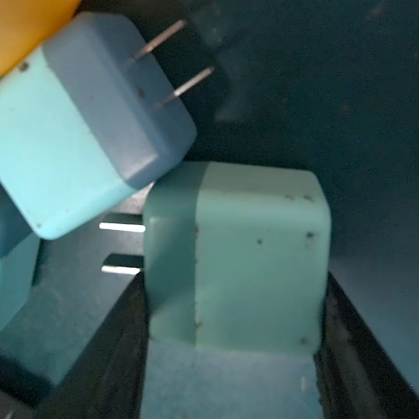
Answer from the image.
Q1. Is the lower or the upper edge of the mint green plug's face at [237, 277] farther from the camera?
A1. lower

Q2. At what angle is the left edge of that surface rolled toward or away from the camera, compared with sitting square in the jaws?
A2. 5 deg away

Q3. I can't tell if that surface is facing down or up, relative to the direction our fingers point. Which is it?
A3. up

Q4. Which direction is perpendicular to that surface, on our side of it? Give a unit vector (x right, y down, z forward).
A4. (-0.12, 0.37, -0.92)

